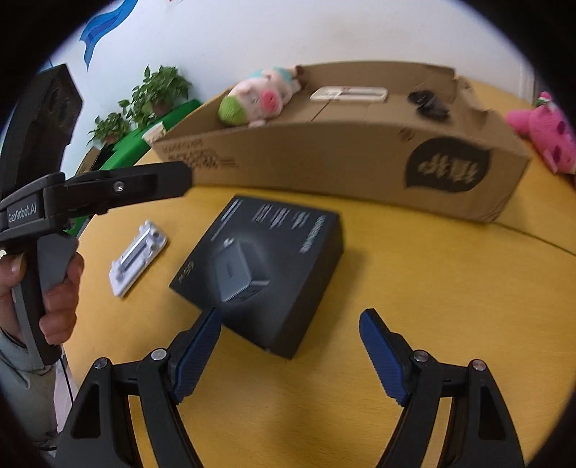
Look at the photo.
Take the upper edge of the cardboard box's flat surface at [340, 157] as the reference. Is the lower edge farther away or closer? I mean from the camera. farther away
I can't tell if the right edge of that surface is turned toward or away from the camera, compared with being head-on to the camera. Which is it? toward
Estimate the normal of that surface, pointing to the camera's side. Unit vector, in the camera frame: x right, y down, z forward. x=-0.39, y=0.82, z=-0.43
